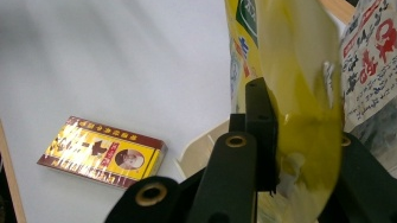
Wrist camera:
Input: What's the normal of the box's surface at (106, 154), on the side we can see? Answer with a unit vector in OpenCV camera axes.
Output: [-0.11, -0.46, -0.88]
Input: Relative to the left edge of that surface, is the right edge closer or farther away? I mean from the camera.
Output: Closer
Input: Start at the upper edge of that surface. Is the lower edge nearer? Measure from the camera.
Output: Yes
